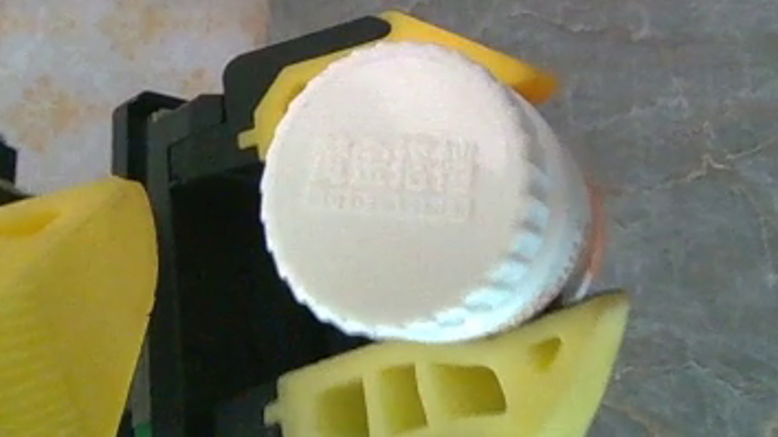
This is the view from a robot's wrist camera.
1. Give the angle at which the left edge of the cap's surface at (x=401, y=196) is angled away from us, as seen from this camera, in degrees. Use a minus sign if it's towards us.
15
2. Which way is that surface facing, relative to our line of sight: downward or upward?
upward
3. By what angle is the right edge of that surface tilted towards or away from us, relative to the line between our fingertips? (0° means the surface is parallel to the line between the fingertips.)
towards us by 9°
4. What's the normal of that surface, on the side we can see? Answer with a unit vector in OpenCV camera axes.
(-0.26, -0.13, -0.96)
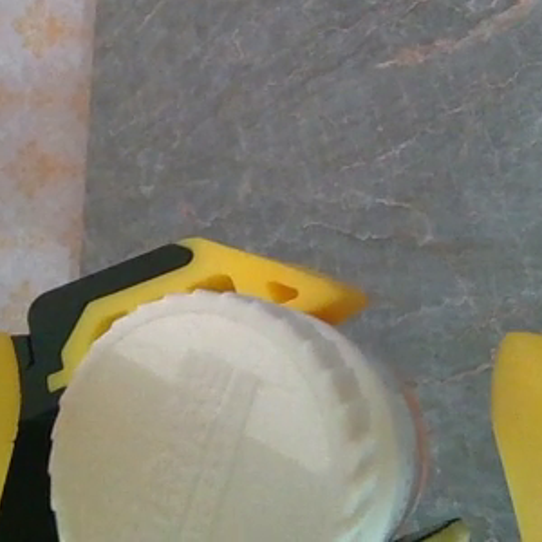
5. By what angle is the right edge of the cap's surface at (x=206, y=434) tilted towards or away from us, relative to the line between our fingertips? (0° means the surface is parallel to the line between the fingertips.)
towards us by 17°
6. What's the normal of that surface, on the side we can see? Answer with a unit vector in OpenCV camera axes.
(-0.28, -0.12, -0.95)
